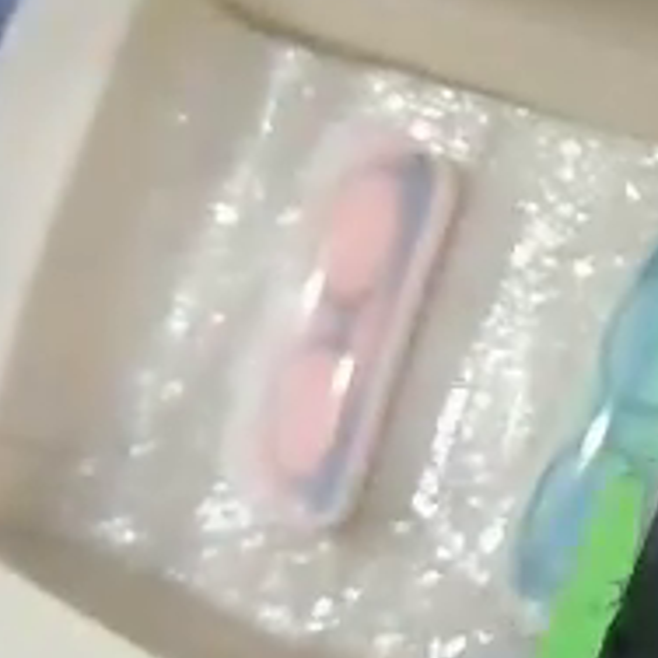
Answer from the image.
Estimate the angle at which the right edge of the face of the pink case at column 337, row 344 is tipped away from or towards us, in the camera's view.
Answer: Towards us by 28 degrees
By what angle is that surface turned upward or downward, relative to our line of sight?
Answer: Upward by 10 degrees
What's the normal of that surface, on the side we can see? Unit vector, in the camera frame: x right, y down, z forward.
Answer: [-0.47, -0.16, -0.87]
